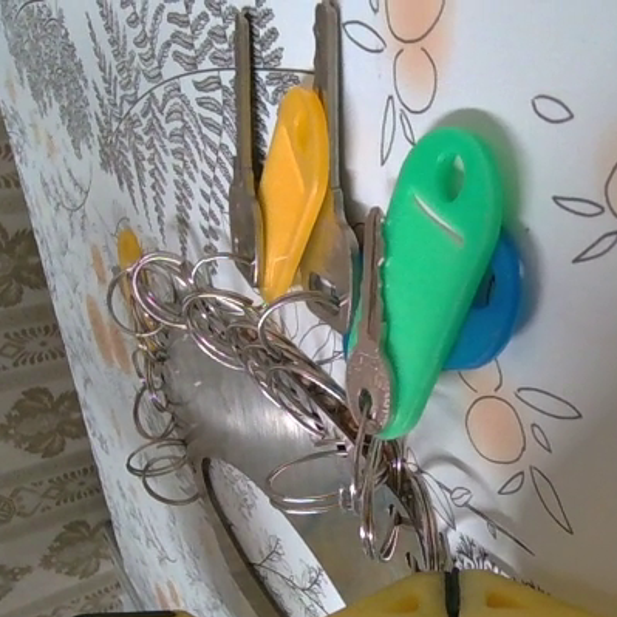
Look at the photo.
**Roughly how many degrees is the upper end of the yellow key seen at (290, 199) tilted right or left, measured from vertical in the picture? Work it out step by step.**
Ends: upper (310, 90); lower (272, 301)
Result: 10° right

